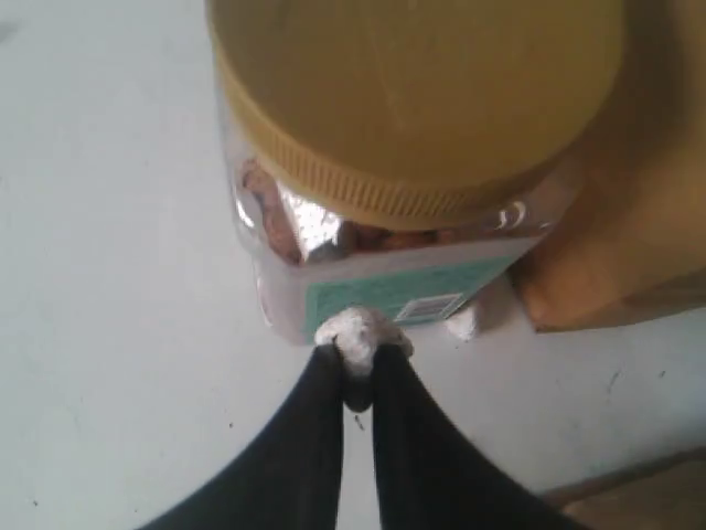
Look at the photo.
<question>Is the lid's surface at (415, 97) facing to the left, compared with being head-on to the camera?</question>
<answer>No.</answer>
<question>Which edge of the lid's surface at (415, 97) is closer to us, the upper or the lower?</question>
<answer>Lower.</answer>
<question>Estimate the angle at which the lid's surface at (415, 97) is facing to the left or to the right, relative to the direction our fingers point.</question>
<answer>8° right.</answer>
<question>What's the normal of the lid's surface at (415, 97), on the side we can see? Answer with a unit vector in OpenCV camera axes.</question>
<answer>(0.11, -0.30, -0.95)</answer>
